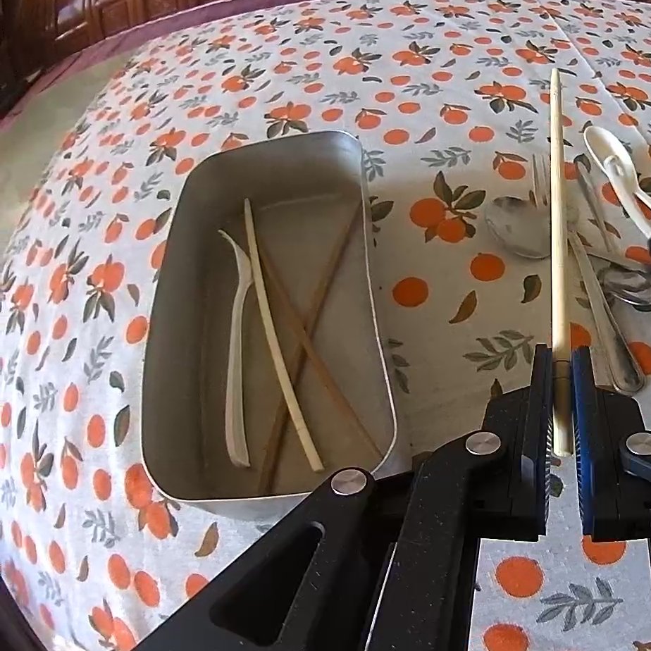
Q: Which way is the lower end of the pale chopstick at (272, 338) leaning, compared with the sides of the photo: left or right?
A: Right.
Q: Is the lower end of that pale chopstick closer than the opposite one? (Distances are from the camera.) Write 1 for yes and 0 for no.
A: 1
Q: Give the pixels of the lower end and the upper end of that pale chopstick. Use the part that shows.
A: (318, 472) and (246, 198)
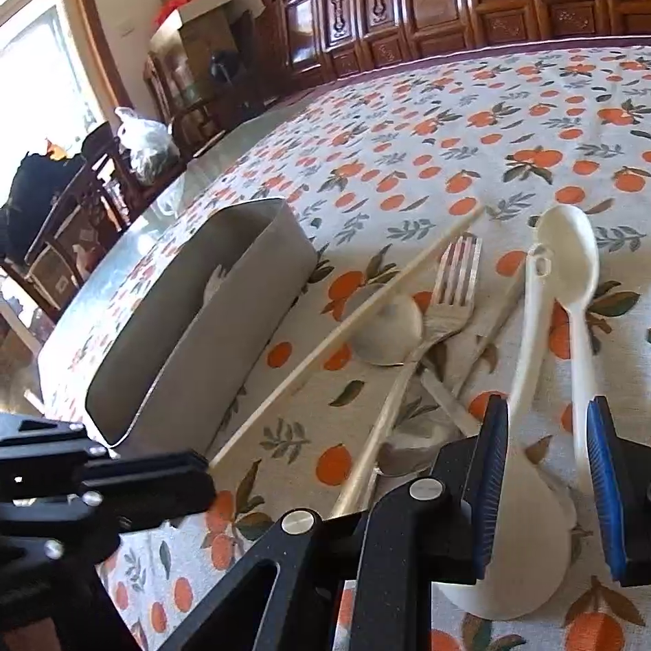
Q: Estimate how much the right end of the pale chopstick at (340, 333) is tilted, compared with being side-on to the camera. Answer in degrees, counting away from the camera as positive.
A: 4
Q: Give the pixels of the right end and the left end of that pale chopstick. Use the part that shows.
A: (484, 208) and (211, 469)
